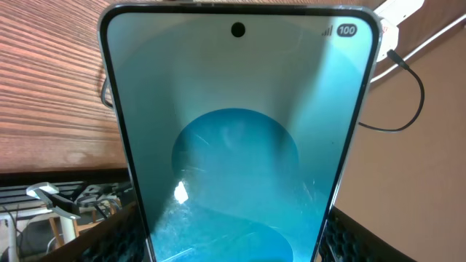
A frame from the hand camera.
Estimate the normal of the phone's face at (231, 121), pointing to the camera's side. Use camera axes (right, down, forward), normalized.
x=-0.03, y=0.42, z=-0.91
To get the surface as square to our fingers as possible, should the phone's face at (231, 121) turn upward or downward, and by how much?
Turn it down by 1°.
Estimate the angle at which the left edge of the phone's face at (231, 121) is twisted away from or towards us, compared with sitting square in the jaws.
Away by 1°.
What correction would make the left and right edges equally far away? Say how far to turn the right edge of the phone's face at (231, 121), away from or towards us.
Turn it away from us by 2°.
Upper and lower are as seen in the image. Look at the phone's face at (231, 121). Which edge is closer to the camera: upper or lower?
Upper.
